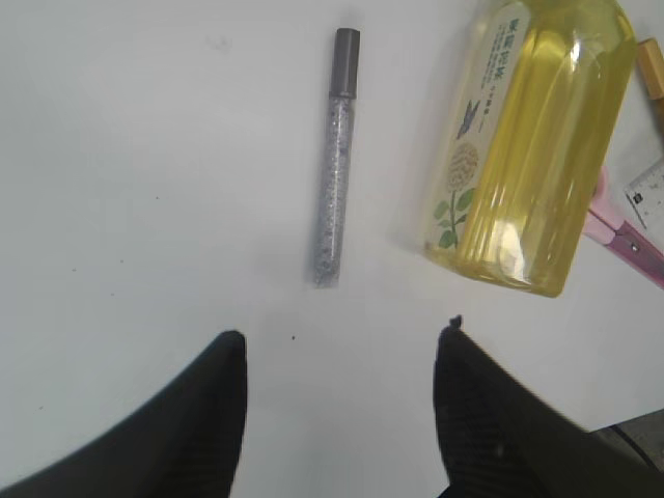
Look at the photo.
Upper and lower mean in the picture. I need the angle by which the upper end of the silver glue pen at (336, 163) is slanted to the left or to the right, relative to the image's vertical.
To the right by 6°.
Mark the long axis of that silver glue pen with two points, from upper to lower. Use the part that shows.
(349, 28) and (324, 287)
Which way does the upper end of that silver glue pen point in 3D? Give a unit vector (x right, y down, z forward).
x=0.10, y=-0.98, z=-0.14
